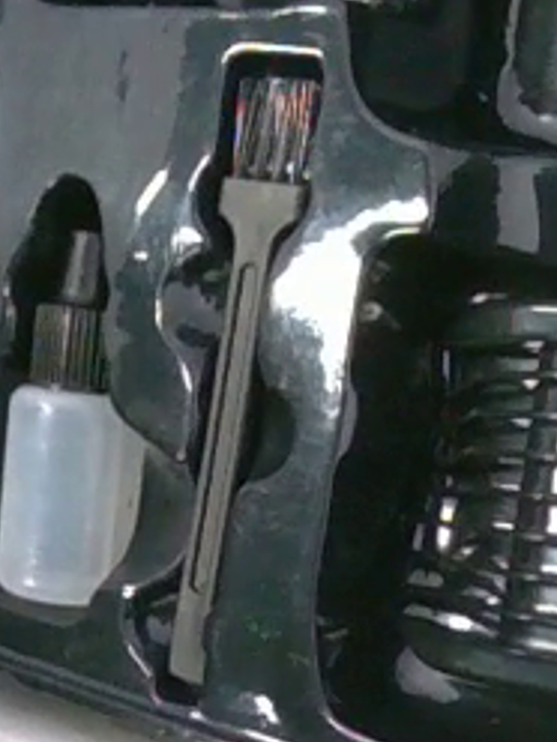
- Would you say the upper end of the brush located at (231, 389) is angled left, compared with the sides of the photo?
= No
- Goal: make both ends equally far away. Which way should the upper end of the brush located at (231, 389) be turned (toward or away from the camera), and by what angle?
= Turn it away from the camera by 4 degrees
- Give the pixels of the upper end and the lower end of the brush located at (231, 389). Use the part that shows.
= (281, 74) and (185, 682)
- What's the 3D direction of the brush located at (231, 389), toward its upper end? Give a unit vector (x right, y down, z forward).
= [0.16, -0.99, -0.05]
